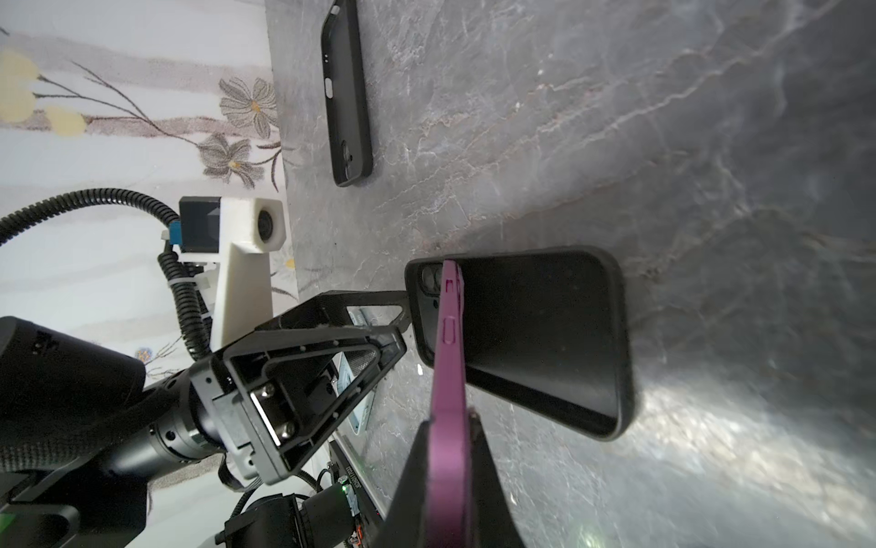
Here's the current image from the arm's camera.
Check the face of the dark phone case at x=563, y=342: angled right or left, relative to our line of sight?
left

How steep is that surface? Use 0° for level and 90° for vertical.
2 deg

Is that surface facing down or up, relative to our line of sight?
down

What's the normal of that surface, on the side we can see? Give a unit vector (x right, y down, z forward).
x=-0.80, y=0.16, z=-0.59

